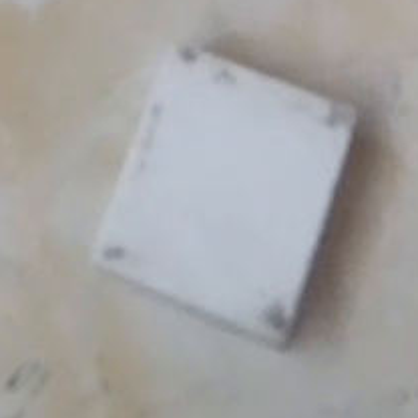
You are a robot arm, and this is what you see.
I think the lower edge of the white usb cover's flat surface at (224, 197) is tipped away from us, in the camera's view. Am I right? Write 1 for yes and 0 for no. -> 0
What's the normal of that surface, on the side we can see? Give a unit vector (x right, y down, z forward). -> x=0.00, y=-0.15, z=-0.99
